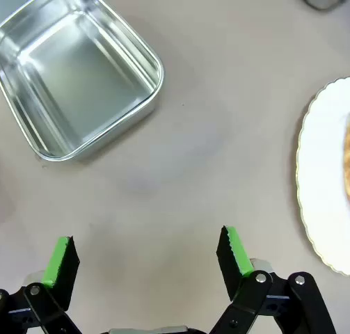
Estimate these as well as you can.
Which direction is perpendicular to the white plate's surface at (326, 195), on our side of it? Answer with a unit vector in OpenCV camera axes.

[0.05, -0.11, -0.99]

